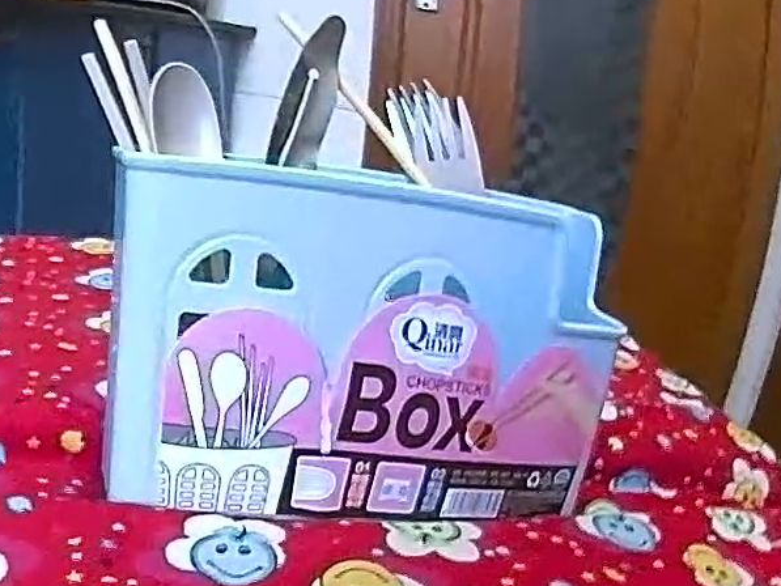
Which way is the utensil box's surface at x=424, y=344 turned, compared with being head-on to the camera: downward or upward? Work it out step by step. Normal (right, down, forward): x=0.37, y=0.22, z=-0.90
Result: Down.
